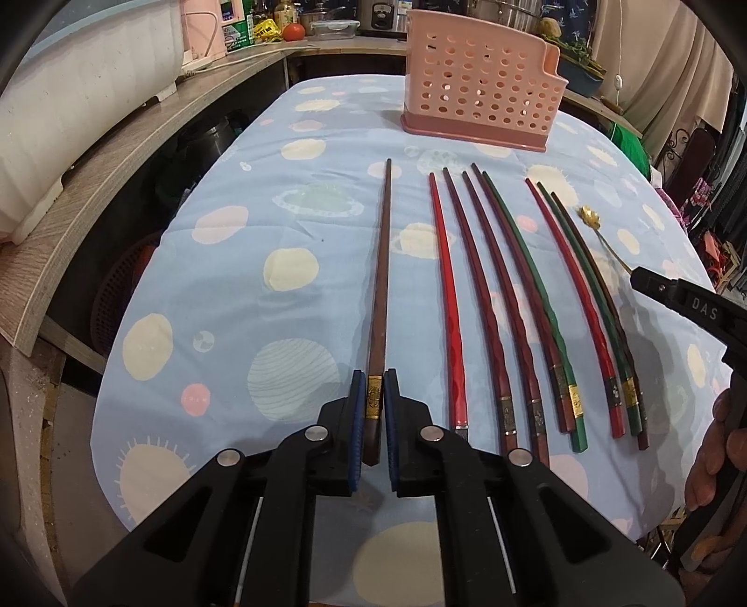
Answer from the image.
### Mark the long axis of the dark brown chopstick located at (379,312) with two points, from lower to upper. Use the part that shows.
(369,465) and (388,158)

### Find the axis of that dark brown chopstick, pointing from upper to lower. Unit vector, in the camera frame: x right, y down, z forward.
[-0.06, 0.81, -0.58]

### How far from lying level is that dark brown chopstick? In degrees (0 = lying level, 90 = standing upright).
5 degrees

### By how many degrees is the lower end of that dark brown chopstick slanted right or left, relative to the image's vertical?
left by 4 degrees

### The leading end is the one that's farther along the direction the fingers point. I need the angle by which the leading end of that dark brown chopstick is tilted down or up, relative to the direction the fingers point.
up by 39 degrees

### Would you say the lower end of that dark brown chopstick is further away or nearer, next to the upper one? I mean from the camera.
nearer

